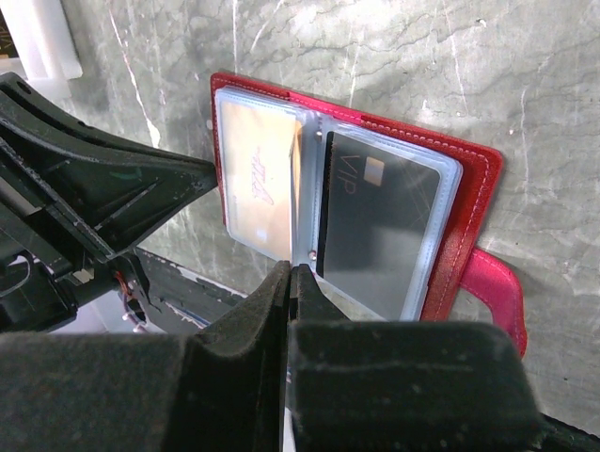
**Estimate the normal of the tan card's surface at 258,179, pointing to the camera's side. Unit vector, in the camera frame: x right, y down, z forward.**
[-0.63, 0.41, -0.66]

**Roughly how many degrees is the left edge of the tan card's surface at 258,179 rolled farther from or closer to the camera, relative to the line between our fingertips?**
farther from the camera by 38°

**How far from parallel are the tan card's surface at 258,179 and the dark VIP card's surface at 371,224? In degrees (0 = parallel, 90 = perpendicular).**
4°

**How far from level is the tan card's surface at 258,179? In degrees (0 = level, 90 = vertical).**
3°

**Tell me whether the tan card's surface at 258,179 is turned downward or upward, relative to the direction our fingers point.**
upward

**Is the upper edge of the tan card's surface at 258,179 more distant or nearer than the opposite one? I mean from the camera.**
nearer

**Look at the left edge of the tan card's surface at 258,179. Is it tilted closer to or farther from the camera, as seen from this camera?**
farther from the camera

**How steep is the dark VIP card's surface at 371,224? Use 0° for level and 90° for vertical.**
1°

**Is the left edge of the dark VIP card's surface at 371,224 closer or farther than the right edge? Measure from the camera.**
farther

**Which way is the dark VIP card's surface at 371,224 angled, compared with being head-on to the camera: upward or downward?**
downward

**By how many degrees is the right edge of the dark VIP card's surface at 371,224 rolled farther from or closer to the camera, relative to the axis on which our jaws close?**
closer to the camera by 41°

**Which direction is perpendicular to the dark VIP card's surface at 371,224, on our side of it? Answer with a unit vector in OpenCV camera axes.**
[-0.67, 0.40, -0.62]

